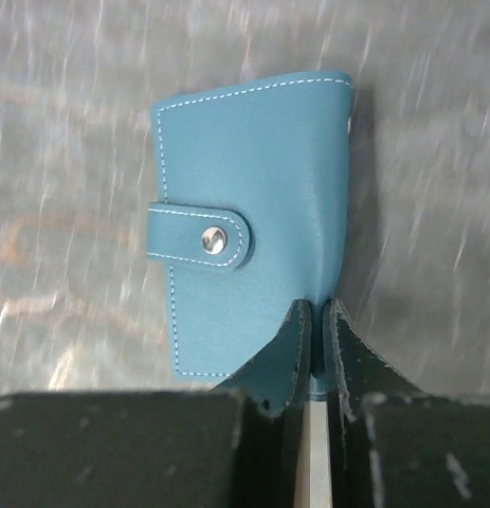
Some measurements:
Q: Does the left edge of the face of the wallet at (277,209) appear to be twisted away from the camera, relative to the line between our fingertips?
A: Yep.
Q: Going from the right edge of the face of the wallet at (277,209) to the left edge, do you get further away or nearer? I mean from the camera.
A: Further away.
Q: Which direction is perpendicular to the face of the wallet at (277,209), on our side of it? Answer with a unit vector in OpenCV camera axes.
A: x=-0.48, y=0.07, z=-0.87
